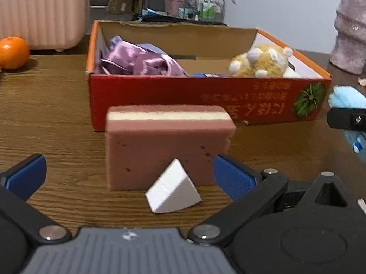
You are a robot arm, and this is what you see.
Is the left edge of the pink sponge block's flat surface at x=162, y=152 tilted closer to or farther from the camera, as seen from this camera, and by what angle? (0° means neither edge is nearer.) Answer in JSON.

{"direction": "closer", "degrees": 12}

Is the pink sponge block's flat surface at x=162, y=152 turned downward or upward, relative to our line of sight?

down

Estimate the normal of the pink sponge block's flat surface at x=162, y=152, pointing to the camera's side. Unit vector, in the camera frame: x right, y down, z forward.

[0.22, 0.62, -0.75]

